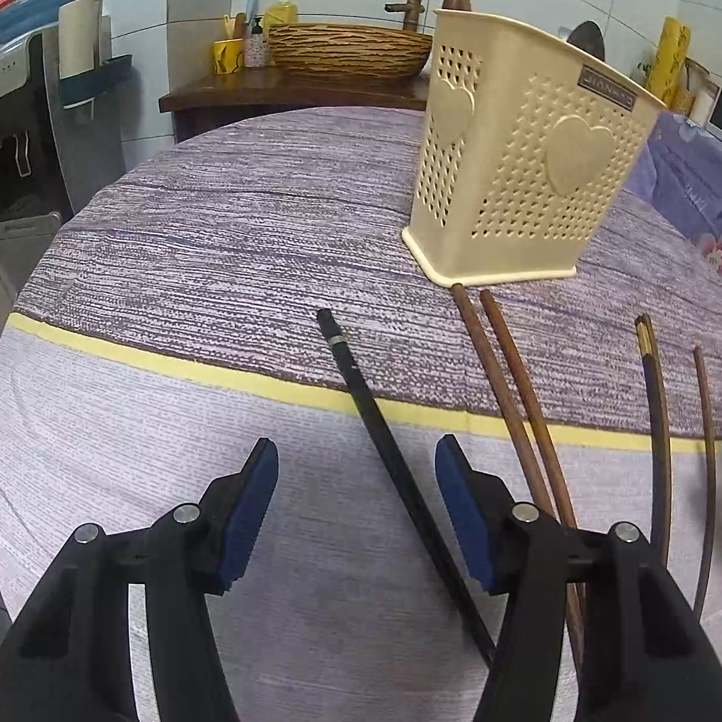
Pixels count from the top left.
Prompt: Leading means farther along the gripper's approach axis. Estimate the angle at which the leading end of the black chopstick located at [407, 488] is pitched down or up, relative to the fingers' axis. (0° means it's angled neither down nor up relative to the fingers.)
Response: Up by 40 degrees.

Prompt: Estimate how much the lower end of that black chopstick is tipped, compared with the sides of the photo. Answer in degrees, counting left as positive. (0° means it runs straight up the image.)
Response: -26

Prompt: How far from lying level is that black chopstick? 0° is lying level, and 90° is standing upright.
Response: 1 degree.

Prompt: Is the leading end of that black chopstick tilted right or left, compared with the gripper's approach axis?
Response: Left.

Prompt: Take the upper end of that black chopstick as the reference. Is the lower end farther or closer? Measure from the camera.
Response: Closer.

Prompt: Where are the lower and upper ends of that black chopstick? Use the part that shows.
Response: [494, 660] and [320, 308]

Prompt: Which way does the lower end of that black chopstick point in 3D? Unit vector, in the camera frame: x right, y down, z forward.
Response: x=0.39, y=0.77, z=-0.50

